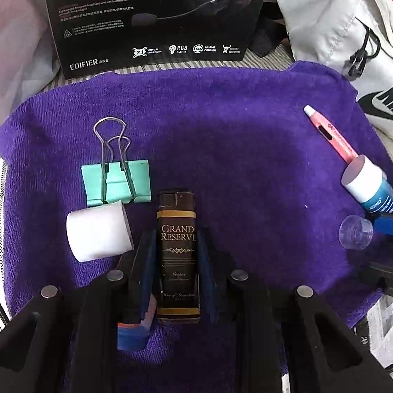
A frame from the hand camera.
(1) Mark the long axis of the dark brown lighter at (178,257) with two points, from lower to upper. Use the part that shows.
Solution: (178,323) and (177,190)
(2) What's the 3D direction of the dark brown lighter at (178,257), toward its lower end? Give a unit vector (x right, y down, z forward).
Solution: [0.05, 0.93, -0.36]
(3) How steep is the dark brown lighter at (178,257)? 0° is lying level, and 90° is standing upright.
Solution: 1 degree
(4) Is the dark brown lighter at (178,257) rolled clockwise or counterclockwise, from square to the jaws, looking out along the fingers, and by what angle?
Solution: counterclockwise by 1 degree
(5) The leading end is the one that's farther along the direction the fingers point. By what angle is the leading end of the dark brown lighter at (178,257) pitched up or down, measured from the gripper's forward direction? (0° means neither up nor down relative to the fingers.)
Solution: up by 49 degrees
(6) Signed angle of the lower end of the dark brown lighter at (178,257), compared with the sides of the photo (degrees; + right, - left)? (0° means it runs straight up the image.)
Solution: 1
